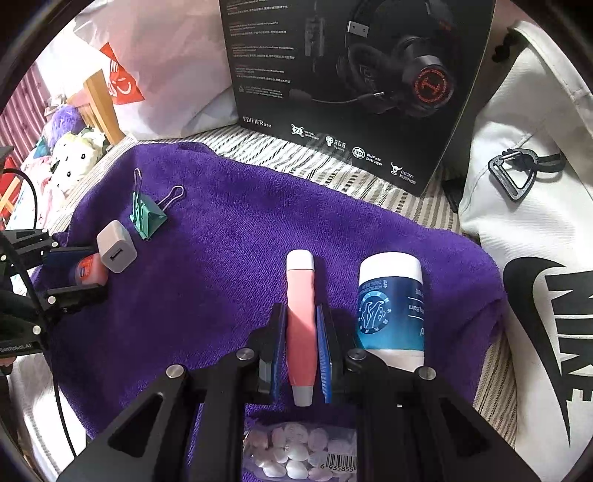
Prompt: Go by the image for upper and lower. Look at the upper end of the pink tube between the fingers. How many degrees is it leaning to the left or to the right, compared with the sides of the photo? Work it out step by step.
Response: Ends: upper <301, 249>; lower <302, 406>
Result: 0 deg

